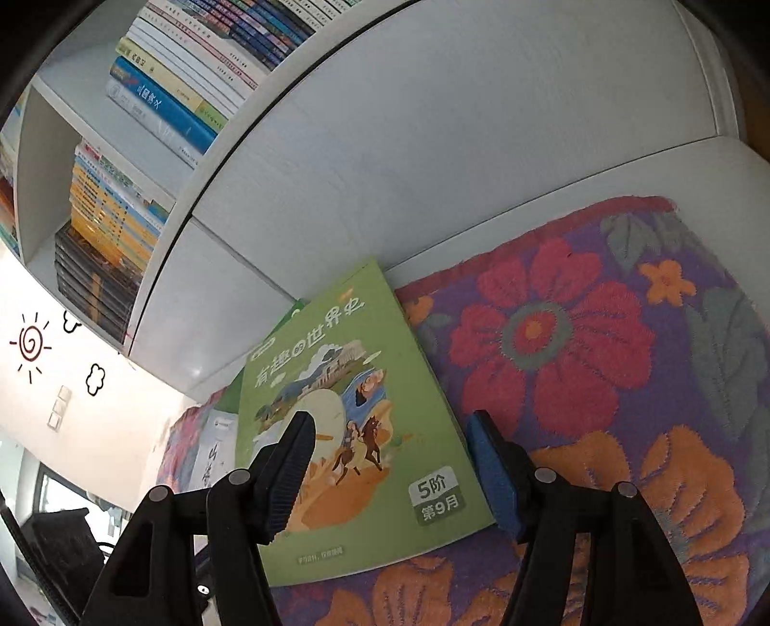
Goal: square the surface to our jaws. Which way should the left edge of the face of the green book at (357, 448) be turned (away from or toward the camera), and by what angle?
turn it 35 degrees toward the camera
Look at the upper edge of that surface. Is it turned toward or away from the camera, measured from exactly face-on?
away
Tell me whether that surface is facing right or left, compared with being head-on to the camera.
left
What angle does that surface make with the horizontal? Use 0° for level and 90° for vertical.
2 degrees
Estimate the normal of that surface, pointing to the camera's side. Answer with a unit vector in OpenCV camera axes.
x=-0.57, y=-0.58, z=-0.58
